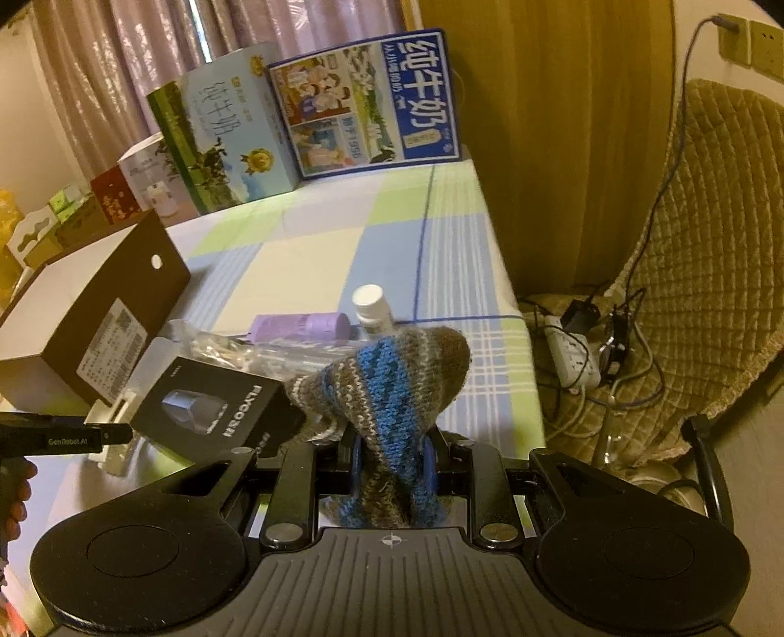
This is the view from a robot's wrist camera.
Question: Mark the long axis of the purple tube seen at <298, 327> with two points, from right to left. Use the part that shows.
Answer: <350, 326> and <247, 327>

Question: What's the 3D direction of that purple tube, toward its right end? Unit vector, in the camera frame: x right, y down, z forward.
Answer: (0.88, -0.01, -0.47)

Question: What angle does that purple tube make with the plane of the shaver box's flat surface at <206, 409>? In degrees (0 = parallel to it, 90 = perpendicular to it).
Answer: 9°

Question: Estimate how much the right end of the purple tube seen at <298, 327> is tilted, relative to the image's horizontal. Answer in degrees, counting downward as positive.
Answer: -1

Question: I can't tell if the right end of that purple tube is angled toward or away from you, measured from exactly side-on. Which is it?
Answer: toward

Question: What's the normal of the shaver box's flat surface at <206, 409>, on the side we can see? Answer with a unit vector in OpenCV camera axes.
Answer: (-0.19, -0.72, -0.67)

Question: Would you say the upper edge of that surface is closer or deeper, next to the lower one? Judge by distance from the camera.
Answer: deeper

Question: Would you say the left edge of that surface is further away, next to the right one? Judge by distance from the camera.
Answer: yes

